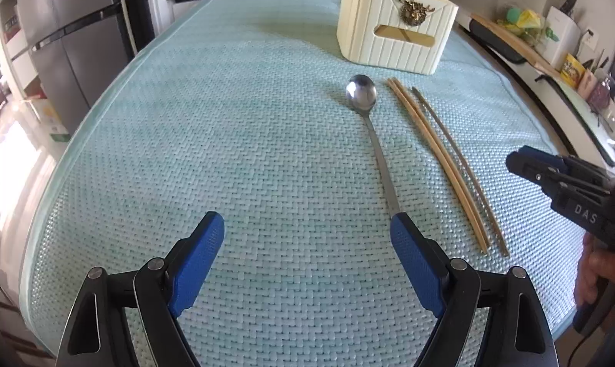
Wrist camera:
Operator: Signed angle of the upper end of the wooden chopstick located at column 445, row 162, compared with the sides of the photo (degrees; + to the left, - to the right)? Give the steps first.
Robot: Ends: upper column 390, row 78; lower column 488, row 252
Result: 29
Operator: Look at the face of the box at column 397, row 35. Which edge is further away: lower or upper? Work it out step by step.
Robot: Normal (right, down, forward): (-0.02, 0.84, -0.53)
Result: The lower edge.
